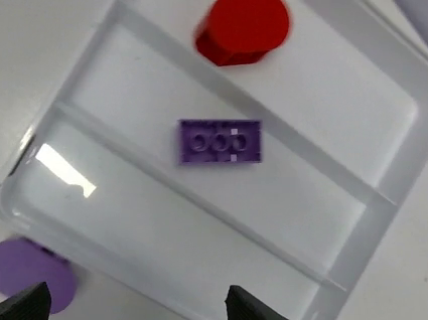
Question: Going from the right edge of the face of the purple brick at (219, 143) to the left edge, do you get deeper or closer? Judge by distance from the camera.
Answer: Closer

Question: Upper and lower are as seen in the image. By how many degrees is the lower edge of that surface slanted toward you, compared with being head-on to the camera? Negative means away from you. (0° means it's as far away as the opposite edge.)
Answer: 4

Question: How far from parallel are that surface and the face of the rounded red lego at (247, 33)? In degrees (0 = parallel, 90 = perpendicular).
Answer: 3 degrees

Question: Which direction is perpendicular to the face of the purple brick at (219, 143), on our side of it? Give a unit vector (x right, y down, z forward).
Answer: x=0.33, y=-0.03, z=-0.94

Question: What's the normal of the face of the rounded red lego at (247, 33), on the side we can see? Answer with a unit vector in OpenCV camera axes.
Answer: x=0.36, y=-0.07, z=-0.93

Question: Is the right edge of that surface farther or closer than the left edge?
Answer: Farther

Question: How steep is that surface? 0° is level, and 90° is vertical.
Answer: 1 degree

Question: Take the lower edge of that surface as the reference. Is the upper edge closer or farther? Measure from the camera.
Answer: Farther

